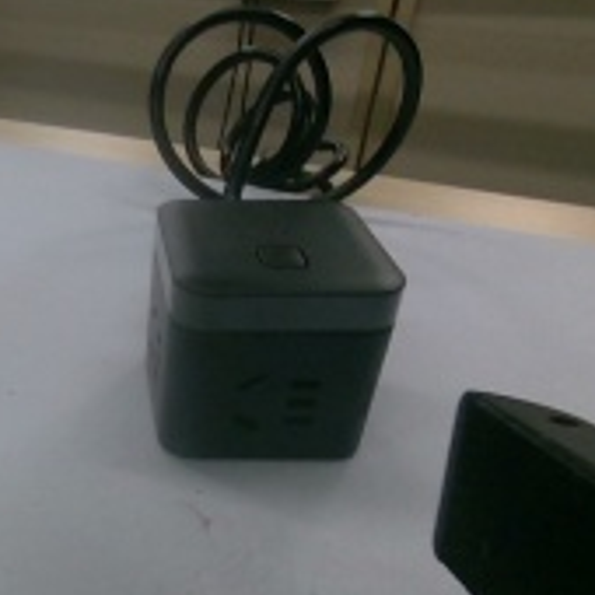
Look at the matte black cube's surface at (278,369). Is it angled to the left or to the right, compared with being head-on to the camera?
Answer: right
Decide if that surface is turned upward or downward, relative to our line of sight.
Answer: down
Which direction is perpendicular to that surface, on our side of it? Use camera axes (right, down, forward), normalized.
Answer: (0.23, 0.48, -0.85)
